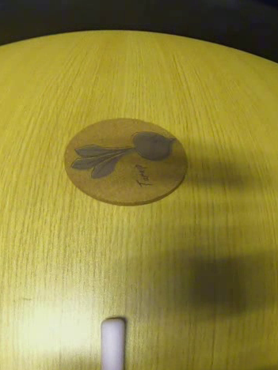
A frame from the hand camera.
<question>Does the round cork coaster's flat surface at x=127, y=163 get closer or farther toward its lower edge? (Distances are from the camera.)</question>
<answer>closer</answer>
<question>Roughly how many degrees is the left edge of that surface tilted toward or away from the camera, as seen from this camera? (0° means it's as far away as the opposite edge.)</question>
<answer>5° toward</answer>
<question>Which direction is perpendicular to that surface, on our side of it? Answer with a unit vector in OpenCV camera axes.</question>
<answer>(0.11, -0.50, -0.86)</answer>
